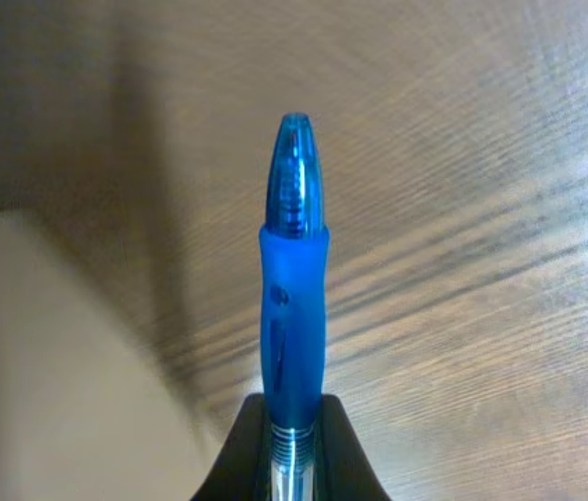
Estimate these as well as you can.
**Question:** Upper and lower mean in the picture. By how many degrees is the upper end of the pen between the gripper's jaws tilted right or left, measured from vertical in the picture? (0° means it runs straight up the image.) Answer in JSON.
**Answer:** {"direction": "right", "degrees": 1}

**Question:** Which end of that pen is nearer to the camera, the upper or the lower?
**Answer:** the upper end

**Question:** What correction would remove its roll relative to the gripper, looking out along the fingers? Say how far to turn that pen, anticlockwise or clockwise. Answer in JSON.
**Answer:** {"turn": "anticlockwise", "degrees": 1}

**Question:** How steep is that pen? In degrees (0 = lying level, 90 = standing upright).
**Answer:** 14 deg

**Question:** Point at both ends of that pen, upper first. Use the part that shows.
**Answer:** (299,114) and (292,500)

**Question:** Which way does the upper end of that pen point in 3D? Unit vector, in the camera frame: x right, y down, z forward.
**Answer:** [0.02, -0.98, -0.20]

